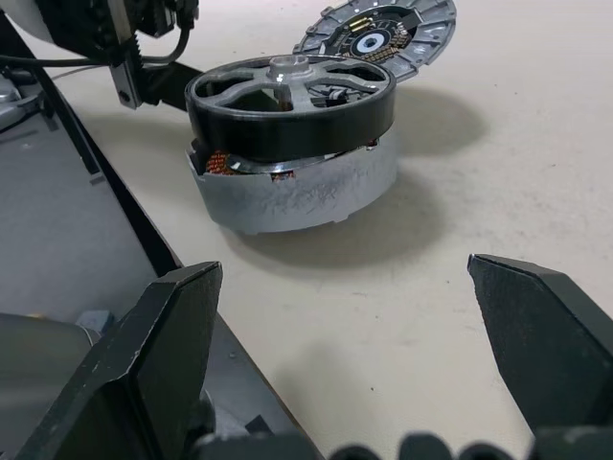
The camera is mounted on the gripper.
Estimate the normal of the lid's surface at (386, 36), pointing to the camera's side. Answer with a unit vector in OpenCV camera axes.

[-0.22, -0.43, -0.87]

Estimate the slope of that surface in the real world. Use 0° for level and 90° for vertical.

18°

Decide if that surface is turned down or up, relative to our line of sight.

up

